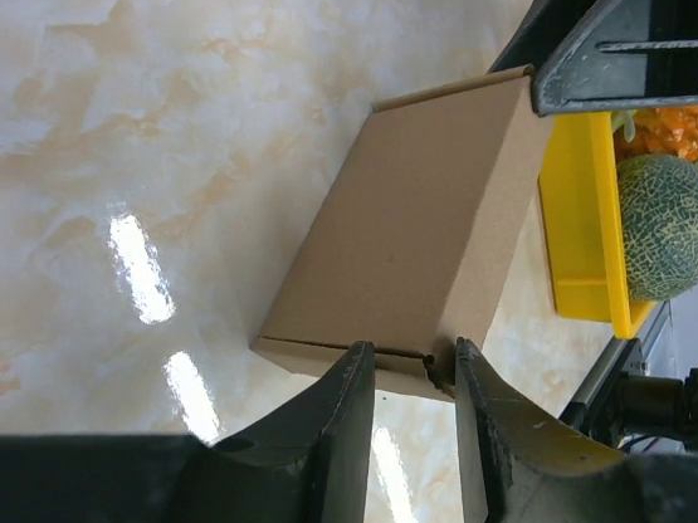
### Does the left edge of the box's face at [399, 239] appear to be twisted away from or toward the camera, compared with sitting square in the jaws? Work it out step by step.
Normal (right, down, forward): (-0.60, -0.55, -0.58)
Line between the fingertips: (0.99, -0.01, -0.14)
Result: Away

